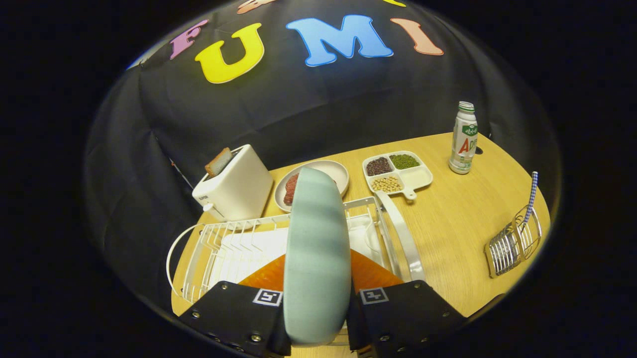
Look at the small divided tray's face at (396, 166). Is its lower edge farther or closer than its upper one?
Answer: Closer.
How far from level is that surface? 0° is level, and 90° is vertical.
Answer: 4 degrees.
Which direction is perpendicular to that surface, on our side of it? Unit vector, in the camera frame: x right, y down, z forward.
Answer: x=-0.32, y=-0.74, z=-0.59
